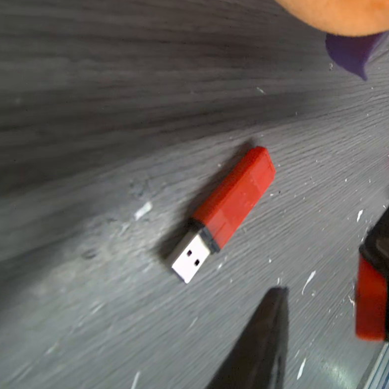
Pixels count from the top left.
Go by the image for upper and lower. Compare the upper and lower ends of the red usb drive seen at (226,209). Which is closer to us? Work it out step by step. Ends: upper (270,152); lower (175,275)
Axis, lower to upper (right, down, forward): [0.64, -0.73, 0.25]
Result: the lower end
